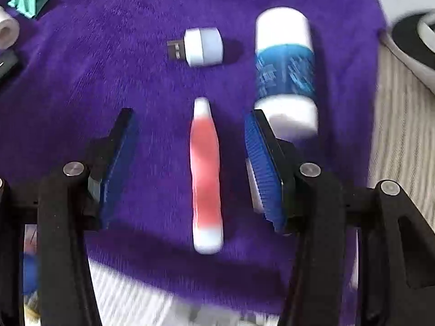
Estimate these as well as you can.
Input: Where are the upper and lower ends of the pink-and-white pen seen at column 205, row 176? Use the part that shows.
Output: column 201, row 97 and column 208, row 254
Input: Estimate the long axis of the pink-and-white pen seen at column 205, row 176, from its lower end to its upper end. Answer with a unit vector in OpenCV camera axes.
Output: [-0.06, -0.99, 0.13]
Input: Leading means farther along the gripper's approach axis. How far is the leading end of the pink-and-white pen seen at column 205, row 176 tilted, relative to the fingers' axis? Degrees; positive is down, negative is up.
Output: -43
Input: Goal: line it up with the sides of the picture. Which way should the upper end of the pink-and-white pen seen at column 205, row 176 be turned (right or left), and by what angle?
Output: turn it 2 deg right
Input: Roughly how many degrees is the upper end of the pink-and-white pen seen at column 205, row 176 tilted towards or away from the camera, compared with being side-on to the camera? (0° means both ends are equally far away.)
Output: 5 deg away
